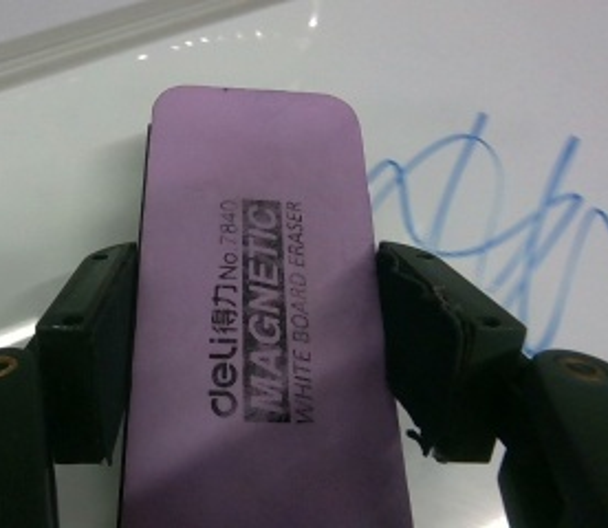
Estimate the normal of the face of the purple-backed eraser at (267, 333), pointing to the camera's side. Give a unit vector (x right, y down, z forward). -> [0.24, -0.39, -0.89]
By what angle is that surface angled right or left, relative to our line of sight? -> 10 degrees right
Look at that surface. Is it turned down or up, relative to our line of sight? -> up
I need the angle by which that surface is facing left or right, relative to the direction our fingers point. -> 5 degrees right
